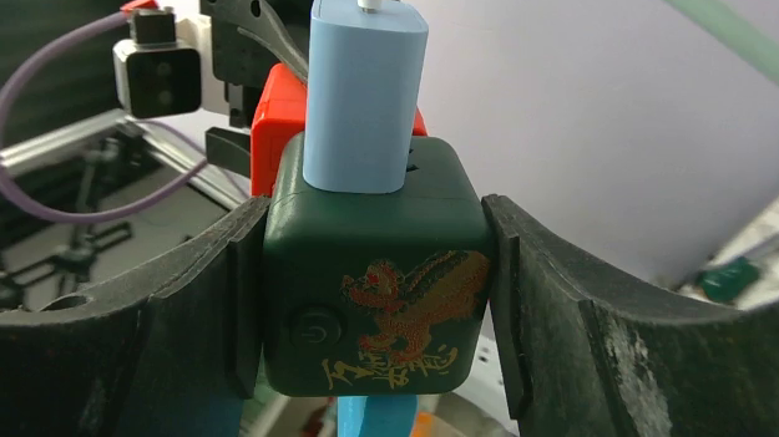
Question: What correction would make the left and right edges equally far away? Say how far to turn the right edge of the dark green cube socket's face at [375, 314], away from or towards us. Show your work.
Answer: Normal (right, down, forward): (0.05, 0.49, -0.87)
Result: turn it 2° towards us

